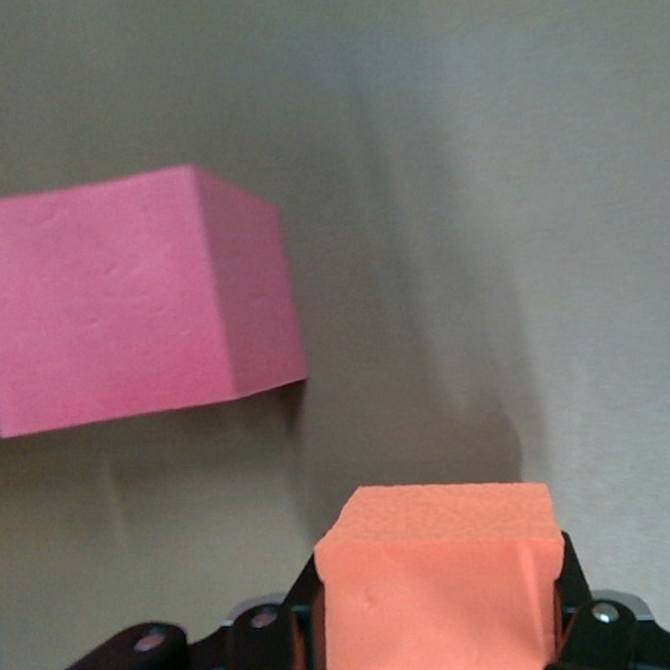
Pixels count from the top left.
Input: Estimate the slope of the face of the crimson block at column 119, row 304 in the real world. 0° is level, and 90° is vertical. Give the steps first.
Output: Normal (right, down, forward): (-0.24, 0.02, -0.97)
Up: (-0.24, 0.00, -0.97)
Result: 1°
